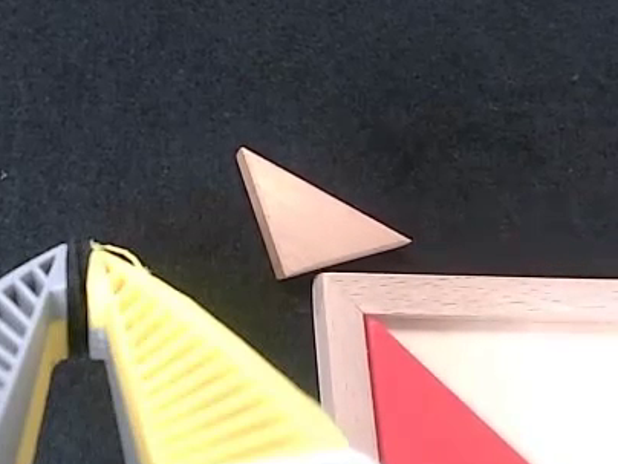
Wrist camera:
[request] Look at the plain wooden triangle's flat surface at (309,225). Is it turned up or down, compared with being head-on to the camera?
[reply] up
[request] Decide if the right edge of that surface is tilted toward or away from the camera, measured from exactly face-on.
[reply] away
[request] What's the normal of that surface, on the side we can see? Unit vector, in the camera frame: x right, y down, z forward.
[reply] x=0.29, y=-0.23, z=-0.93
